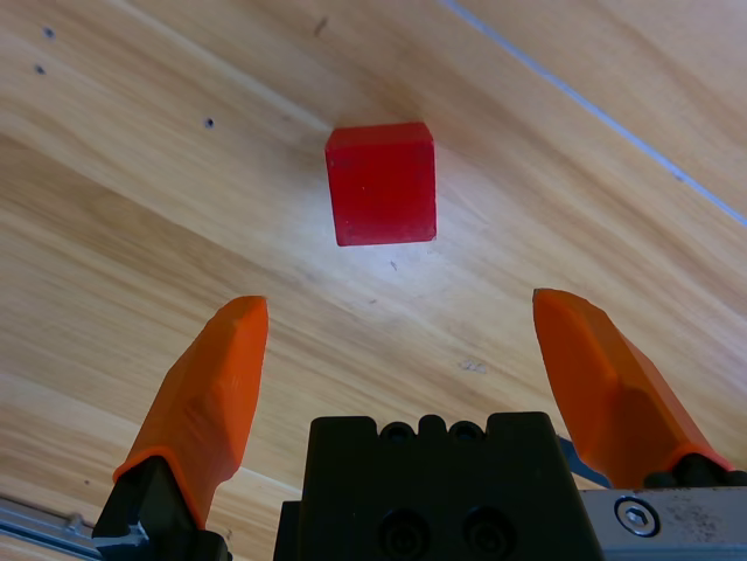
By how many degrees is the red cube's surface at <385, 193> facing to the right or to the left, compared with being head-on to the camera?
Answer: 0°
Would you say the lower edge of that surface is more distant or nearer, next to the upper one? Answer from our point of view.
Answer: more distant
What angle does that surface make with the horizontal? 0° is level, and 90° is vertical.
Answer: 1°
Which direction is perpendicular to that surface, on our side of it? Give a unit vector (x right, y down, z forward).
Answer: x=-0.02, y=0.45, z=-0.89
